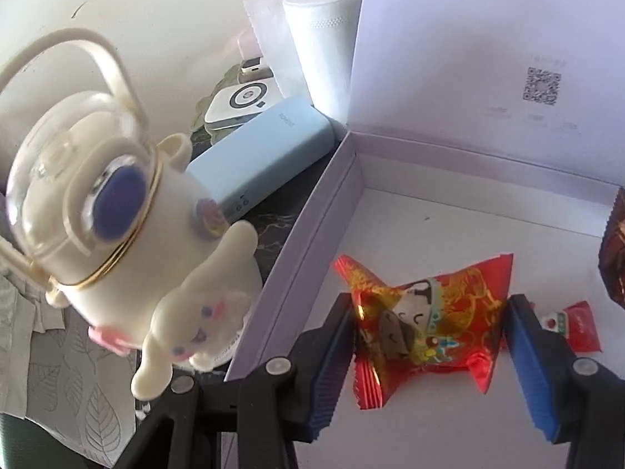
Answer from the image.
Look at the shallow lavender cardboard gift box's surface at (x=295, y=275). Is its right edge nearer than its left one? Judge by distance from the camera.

No.

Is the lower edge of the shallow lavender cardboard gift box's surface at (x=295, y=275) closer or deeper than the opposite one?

Deeper.

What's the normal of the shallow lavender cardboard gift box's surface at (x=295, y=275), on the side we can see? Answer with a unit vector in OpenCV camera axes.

(0.84, 0.19, -0.51)

